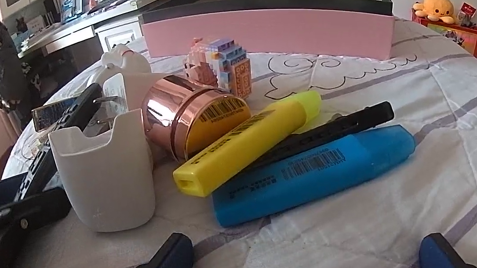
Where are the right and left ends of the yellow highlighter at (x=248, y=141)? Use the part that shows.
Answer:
(x=318, y=93) and (x=181, y=191)
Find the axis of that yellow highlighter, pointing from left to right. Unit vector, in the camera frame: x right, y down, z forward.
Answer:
[0.66, -0.44, 0.61]
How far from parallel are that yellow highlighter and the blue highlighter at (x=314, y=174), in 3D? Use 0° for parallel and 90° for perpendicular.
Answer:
40°
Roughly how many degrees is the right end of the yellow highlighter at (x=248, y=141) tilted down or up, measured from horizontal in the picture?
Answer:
36° up
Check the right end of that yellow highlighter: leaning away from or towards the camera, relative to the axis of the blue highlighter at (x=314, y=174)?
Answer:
Away
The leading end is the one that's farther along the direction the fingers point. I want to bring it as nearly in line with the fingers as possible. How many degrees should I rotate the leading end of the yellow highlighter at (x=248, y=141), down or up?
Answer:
Turn it 21° down
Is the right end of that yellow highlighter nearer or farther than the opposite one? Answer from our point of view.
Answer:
Farther
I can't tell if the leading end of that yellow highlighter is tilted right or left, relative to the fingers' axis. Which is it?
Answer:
Right
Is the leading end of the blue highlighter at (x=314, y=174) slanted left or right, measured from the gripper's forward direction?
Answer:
Right
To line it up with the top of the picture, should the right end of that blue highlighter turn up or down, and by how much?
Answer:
Turn it 20° down
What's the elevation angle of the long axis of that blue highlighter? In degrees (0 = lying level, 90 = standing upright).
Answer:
4°
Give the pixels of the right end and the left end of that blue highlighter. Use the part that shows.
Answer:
(x=413, y=138) and (x=213, y=209)
